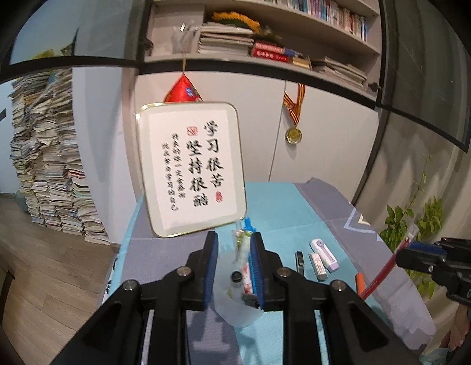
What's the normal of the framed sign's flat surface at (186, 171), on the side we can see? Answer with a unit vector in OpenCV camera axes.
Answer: x=0.43, y=0.07, z=-0.90
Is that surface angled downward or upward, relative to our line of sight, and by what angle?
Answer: downward by 1°
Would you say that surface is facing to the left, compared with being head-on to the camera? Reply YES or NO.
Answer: NO
